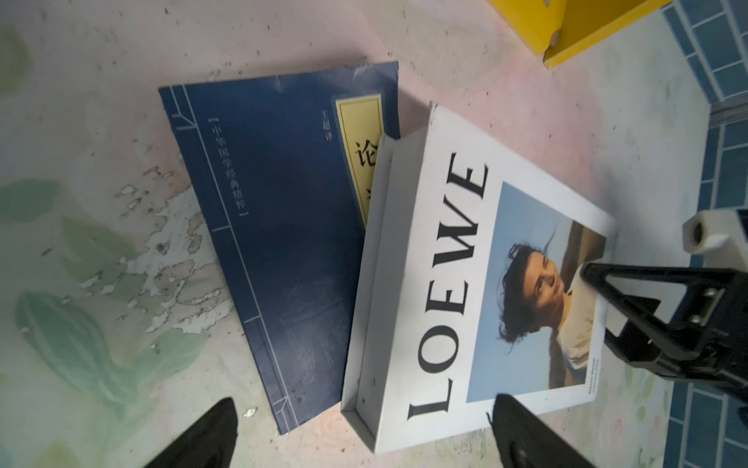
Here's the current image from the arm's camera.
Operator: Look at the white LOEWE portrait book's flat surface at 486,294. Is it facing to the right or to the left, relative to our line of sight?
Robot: right
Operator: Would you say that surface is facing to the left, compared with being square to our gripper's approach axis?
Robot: nope
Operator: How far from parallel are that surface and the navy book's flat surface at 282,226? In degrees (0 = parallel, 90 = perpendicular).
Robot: 5 degrees
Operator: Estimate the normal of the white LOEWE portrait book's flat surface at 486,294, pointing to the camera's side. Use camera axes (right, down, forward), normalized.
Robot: (0.52, 0.02, -0.85)
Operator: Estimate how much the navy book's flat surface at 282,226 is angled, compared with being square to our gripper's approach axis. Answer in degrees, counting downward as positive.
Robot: -23
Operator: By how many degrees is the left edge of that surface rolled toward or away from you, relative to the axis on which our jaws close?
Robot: toward by 24 degrees
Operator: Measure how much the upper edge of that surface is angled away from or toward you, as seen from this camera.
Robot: away by 3 degrees
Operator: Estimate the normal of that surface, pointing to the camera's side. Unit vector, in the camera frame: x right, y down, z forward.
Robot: (0.46, -0.02, -0.89)
